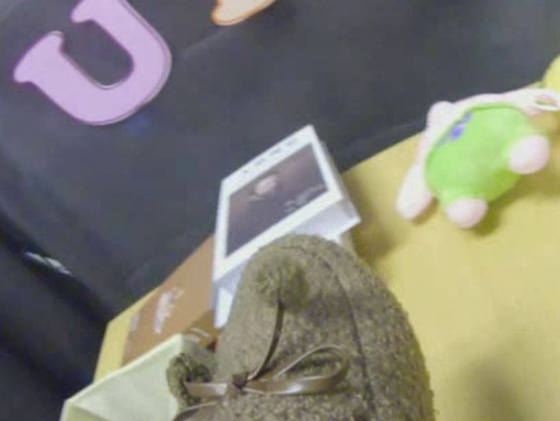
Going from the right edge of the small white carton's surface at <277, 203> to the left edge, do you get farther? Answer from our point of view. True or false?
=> true
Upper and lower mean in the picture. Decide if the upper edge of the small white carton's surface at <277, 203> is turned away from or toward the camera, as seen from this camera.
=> away
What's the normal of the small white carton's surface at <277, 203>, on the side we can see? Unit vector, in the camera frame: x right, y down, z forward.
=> [-0.58, -0.69, -0.42]
